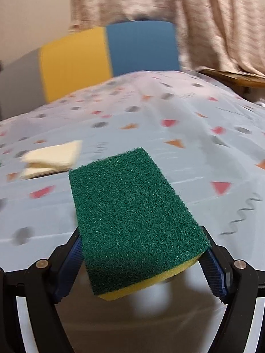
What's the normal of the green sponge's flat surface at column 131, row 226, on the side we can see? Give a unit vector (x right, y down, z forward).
x=-0.11, y=-0.69, z=-0.71

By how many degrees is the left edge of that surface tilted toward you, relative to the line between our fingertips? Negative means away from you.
-4

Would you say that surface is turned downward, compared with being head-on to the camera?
no

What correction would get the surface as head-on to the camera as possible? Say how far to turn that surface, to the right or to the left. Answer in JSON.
{"turn": "right", "degrees": 7}

